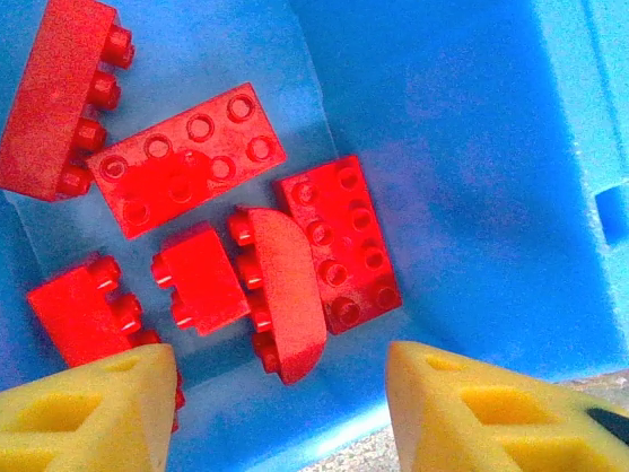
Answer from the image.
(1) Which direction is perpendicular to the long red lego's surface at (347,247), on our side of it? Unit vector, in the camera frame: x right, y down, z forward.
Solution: x=0.28, y=0.15, z=-0.95
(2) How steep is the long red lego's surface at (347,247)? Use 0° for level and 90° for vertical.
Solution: 3°
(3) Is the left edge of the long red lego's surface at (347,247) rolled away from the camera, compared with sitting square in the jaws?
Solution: no
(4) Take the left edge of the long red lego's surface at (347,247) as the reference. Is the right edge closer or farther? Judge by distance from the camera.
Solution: farther
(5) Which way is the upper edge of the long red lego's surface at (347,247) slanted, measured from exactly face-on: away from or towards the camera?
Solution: towards
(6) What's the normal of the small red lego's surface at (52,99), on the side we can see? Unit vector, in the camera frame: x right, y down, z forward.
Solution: x=0.31, y=0.13, z=-0.94
